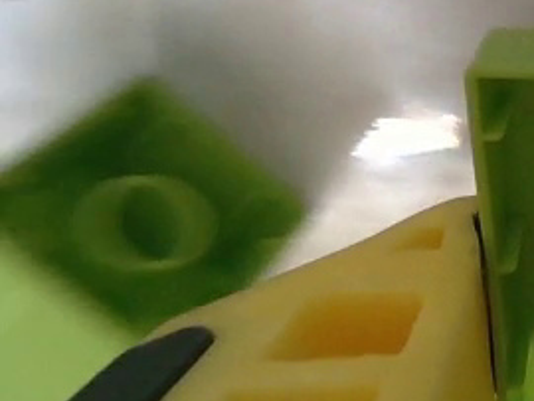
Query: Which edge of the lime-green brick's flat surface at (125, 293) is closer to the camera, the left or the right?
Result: The left edge
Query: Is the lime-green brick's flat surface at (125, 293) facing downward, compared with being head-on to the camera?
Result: No
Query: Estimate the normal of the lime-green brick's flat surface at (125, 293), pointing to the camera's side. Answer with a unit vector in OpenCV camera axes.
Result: x=0.55, y=-0.42, z=-0.72
